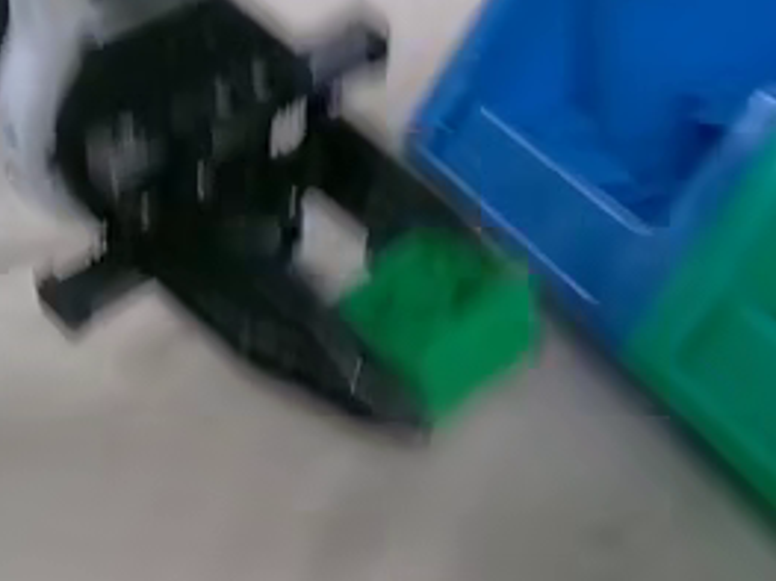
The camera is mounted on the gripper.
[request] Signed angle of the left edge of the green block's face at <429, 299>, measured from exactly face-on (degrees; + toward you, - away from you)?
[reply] -11
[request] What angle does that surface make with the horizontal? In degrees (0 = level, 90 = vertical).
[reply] 13°
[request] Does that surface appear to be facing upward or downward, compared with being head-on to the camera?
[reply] up
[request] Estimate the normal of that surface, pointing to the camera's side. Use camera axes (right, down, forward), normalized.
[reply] [-0.16, -0.70, -0.70]
